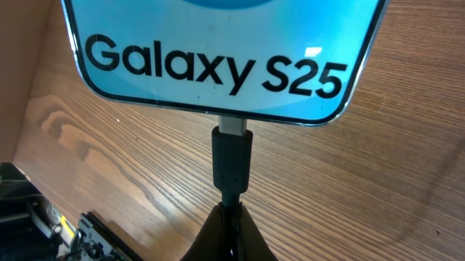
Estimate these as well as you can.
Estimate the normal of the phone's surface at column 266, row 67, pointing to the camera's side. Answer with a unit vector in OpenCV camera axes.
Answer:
x=-0.10, y=0.45, z=-0.89
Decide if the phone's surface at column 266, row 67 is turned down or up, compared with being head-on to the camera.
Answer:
down
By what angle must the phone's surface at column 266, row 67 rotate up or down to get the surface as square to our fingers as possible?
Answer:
turn it up by 2°
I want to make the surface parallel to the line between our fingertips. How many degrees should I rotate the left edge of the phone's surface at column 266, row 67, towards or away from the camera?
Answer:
turn it towards the camera by 6°
